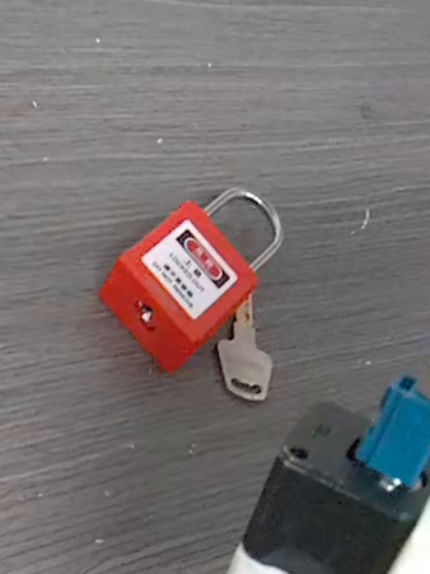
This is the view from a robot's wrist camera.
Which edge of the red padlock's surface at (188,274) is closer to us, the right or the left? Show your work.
Normal (right, down, forward): (0.49, -0.57, -0.66)
Result: Left
